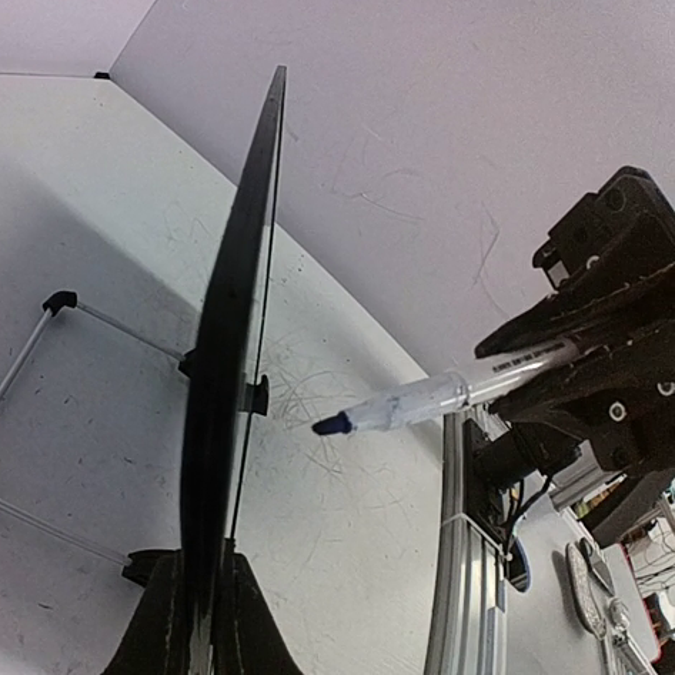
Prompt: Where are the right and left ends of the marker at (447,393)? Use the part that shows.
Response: (578,345) and (314,434)

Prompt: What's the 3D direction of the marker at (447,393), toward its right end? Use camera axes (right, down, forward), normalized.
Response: (0.87, -0.18, 0.46)

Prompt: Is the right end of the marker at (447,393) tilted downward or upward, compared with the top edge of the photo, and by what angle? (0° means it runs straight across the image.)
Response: Upward by 19 degrees

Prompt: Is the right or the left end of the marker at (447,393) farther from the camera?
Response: The right end

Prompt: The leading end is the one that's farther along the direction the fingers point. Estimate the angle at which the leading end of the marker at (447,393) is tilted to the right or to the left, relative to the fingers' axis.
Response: To the right by 74 degrees

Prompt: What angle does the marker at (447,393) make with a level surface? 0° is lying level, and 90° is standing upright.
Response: 32 degrees

